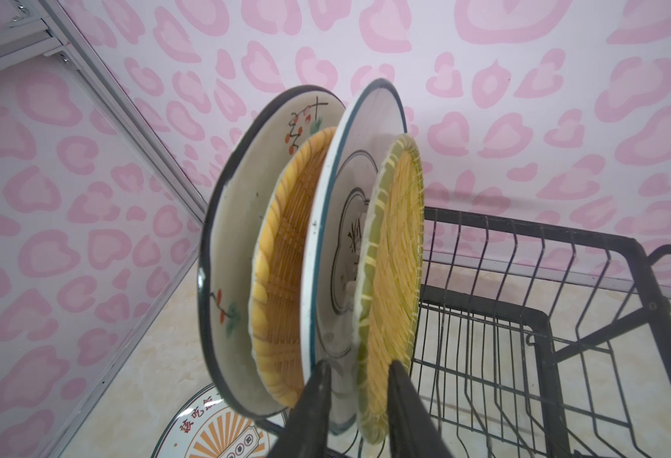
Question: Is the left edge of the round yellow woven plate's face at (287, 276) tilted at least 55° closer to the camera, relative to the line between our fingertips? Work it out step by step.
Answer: Normal (right, down, forward): [0.87, 0.11, -0.48]
Line between the fingertips: [1.00, 0.00, -0.07]
Result: Yes

